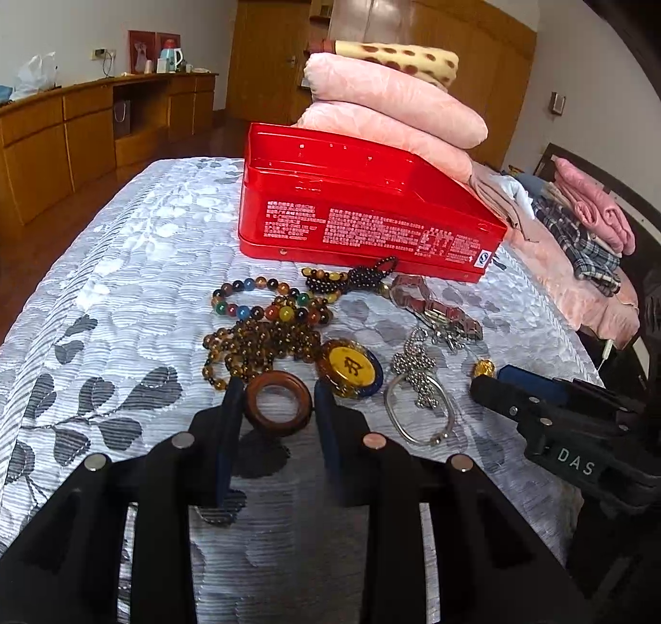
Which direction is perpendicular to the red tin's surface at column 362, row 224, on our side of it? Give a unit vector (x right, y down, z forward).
x=0.19, y=0.70, z=-0.69
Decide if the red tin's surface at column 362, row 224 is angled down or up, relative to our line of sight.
down
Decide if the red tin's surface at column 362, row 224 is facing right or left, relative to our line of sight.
right
